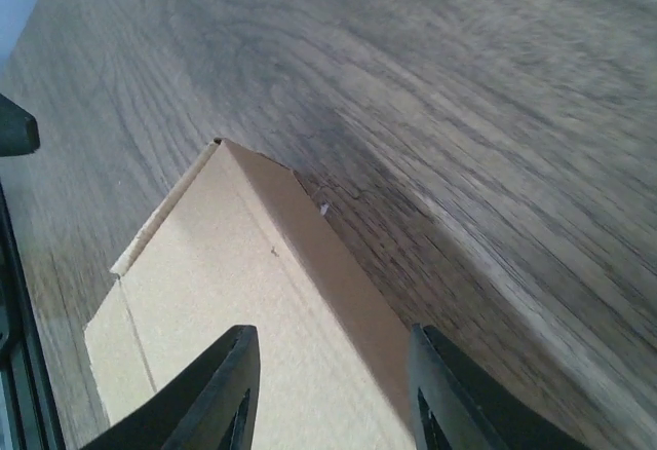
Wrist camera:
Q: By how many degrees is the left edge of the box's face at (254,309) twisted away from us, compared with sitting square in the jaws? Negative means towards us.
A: 34
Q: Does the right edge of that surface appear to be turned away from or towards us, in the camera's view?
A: Towards.
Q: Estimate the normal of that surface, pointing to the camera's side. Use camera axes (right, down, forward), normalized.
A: [-0.56, -0.11, -0.82]
